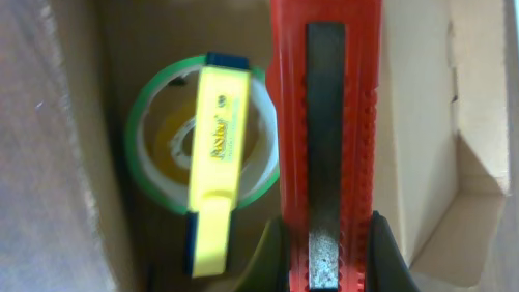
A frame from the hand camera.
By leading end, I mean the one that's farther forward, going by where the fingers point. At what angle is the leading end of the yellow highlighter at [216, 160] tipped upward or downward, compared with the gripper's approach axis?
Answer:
upward by 65 degrees
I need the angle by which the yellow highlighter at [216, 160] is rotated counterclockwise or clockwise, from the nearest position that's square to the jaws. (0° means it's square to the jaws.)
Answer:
clockwise by 7 degrees
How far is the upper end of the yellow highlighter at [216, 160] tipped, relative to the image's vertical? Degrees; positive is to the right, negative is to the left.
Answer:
7
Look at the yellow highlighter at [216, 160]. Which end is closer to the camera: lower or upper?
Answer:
the upper end
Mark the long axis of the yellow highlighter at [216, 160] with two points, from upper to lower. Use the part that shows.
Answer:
[228, 55] and [202, 276]
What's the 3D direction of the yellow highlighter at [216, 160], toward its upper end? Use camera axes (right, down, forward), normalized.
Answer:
x=0.11, y=-0.99, z=-0.12
